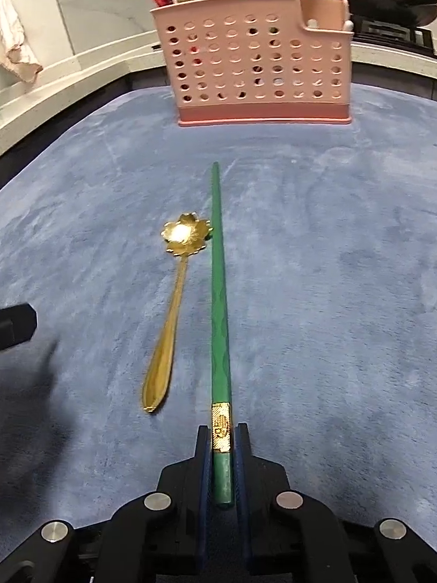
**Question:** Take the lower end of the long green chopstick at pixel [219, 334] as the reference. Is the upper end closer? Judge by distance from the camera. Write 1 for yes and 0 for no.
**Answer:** 0

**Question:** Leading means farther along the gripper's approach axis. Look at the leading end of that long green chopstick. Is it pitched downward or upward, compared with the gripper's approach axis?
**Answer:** up

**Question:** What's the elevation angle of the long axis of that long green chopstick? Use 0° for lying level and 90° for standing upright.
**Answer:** 1 deg

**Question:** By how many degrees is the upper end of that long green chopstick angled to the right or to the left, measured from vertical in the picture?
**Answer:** 2 deg left

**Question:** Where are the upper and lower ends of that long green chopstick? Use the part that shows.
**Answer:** [214, 162] and [224, 507]

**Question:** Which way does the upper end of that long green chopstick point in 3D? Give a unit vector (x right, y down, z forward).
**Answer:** x=-0.02, y=-0.74, z=0.67

